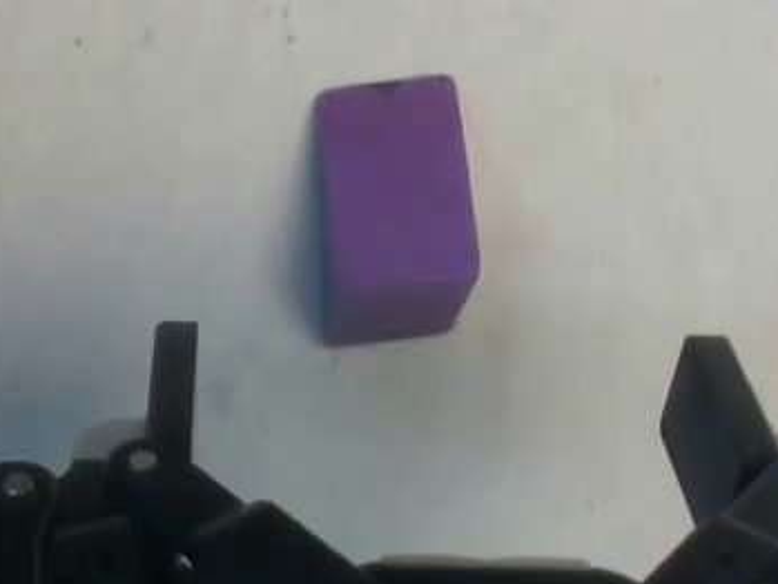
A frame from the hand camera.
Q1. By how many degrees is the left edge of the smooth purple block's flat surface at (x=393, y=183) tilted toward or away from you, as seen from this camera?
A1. 4° toward

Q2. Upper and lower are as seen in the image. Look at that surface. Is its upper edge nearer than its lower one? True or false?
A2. false

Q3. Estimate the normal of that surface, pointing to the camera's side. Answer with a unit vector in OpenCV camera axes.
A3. (0.06, -0.27, -0.96)

